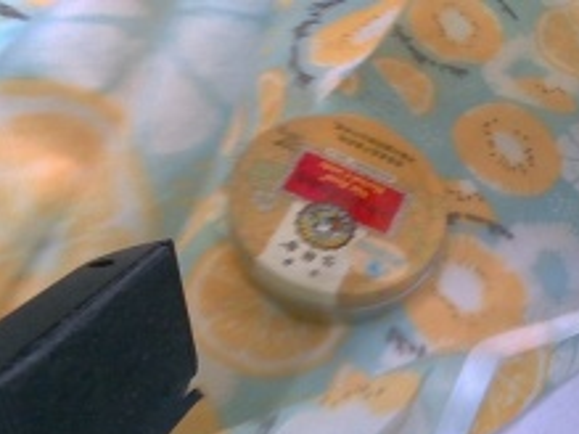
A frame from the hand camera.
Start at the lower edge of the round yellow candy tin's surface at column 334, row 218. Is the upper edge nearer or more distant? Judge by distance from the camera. More distant.
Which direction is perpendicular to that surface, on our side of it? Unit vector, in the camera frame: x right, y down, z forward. [0.01, -0.57, -0.82]
